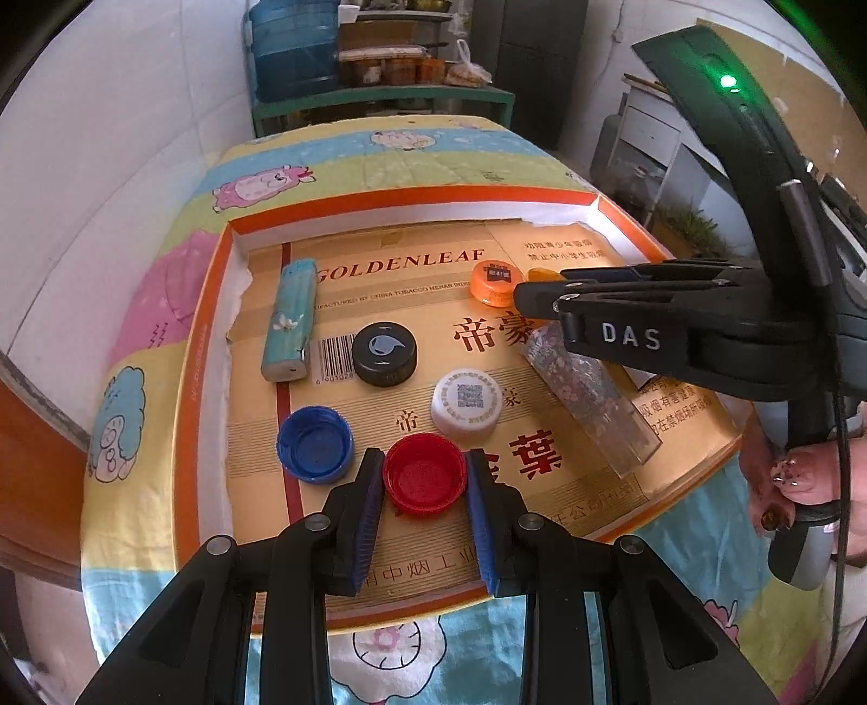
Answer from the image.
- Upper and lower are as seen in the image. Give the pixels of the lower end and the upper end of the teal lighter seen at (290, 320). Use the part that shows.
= (283, 383) and (302, 257)
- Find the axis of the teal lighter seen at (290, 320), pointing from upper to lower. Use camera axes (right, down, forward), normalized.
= [0.18, 0.76, -0.62]
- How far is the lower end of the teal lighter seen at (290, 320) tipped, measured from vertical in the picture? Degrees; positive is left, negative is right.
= 9
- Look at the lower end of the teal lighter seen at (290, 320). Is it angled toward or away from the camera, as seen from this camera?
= Toward the camera
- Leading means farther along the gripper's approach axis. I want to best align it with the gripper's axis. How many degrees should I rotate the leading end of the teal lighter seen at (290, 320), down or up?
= Turn it 38 degrees down
